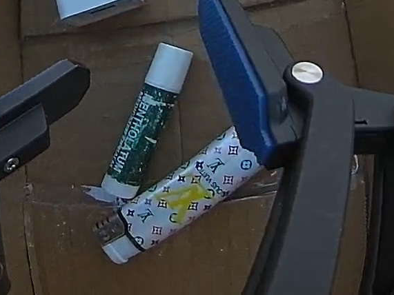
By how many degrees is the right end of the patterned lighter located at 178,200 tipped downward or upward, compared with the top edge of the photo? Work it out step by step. Ends: right 250,144; left 101,248
Result: 35 degrees upward
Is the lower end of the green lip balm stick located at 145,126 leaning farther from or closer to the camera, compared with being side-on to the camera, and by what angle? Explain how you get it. Ends: lower 109,202; upper 178,47
Axis, upper to lower (right, down, forward): (-0.36, 0.91, 0.19)
Result: 11 degrees farther from the camera
